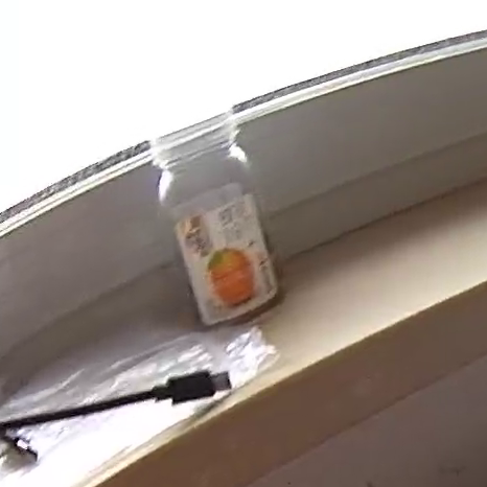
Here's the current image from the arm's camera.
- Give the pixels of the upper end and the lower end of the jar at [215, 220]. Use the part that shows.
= [191, 121] and [245, 317]
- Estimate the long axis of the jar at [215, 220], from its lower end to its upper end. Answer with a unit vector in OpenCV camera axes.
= (-0.33, -0.94, 0.00)
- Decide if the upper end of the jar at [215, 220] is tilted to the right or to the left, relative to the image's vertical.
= Left
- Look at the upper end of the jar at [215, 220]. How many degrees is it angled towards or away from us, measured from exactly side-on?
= Away by 2°
